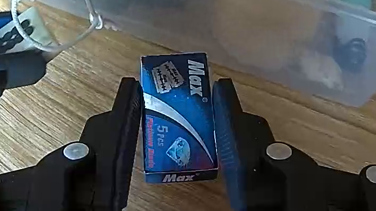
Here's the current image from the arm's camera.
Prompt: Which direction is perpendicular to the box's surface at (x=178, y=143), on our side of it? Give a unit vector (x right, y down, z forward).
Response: (0.03, -0.20, -0.98)

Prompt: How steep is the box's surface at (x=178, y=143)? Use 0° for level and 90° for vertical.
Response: 14°

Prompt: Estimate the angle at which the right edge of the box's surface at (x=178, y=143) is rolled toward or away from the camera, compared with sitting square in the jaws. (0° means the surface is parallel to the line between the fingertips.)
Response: 1° toward

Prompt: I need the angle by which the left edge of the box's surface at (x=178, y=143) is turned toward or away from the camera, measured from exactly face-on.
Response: 0°

